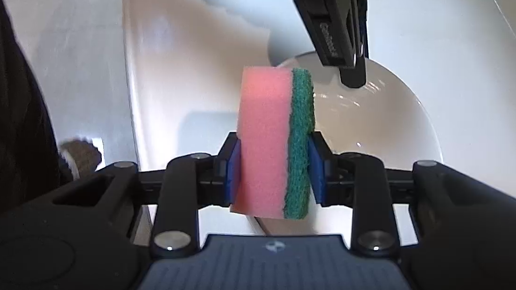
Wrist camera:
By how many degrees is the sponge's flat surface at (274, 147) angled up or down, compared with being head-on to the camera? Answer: Down by 4 degrees
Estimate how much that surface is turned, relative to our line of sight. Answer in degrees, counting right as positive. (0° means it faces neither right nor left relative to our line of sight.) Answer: -7
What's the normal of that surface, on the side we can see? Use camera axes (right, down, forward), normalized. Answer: [-0.17, 0.07, -0.98]
